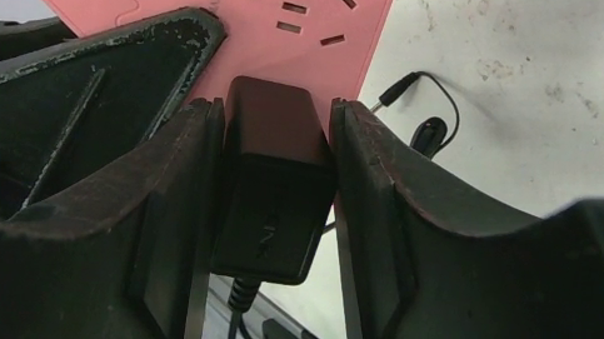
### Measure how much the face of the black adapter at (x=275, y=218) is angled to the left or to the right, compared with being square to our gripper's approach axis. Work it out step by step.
Normal (right, down, forward): x=0.11, y=0.49, z=-0.86
Fingers: x=-0.02, y=-0.89, z=0.45
Result: 6° right

